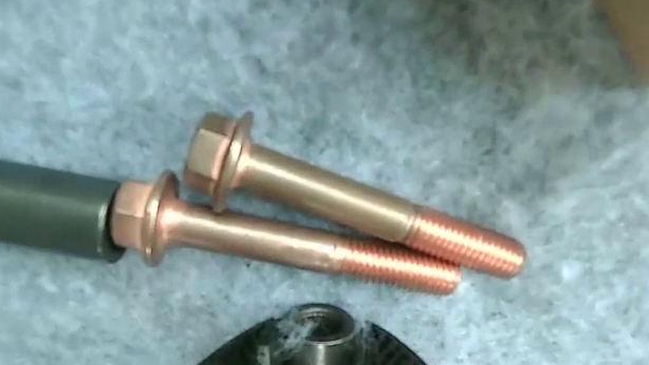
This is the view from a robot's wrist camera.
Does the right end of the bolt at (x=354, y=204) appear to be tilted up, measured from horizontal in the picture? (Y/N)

N

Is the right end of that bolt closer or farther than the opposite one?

farther

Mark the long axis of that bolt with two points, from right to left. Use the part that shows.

(x=523, y=264) and (x=190, y=145)

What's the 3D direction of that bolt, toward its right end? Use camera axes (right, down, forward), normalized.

x=0.93, y=0.34, z=0.18

